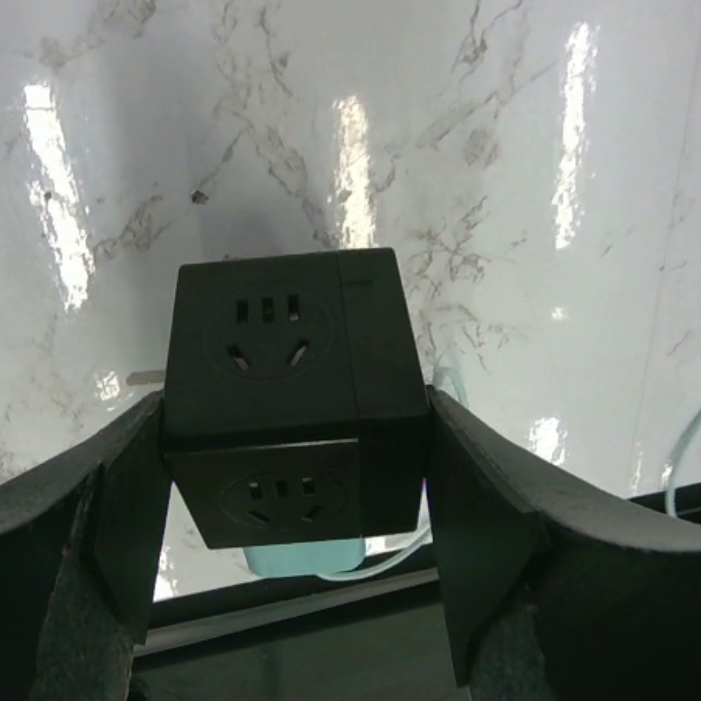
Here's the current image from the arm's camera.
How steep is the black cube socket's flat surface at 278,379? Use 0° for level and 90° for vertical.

65 deg.

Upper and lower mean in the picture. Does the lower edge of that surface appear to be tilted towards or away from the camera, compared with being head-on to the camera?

Towards the camera.

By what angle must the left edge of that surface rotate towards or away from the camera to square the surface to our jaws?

Turn it towards the camera by 2 deg.

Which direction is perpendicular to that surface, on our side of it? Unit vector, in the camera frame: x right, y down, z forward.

(0.01, -0.63, -0.77)

